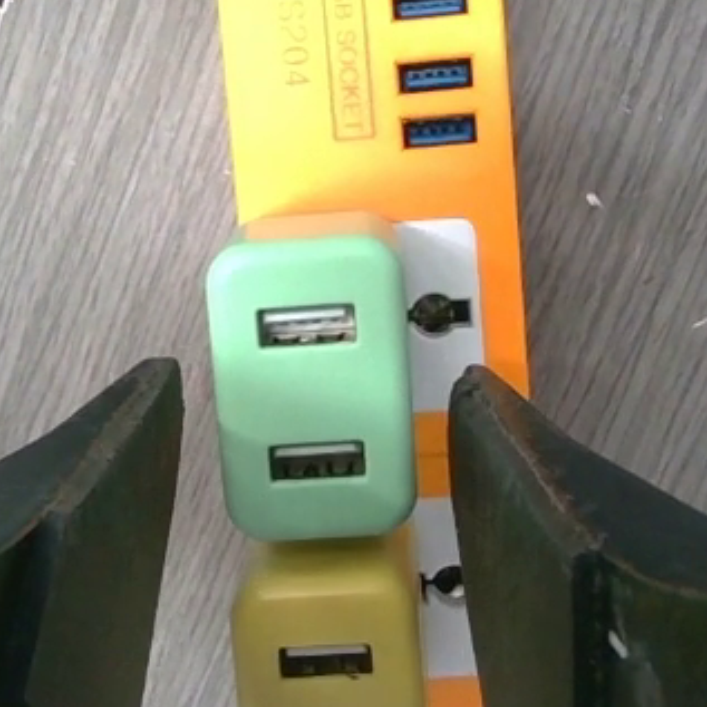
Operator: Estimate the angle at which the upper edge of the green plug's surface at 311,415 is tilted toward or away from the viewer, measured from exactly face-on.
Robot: toward by 17 degrees
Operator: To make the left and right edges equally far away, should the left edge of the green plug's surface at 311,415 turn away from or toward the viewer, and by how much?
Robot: turn it toward the viewer by 6 degrees
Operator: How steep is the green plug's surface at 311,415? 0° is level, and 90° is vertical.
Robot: 2 degrees
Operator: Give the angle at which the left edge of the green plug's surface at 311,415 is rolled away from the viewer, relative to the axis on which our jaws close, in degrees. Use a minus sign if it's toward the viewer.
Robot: 5
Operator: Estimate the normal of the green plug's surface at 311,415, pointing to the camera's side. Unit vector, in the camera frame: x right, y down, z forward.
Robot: x=-0.06, y=0.23, z=-0.97
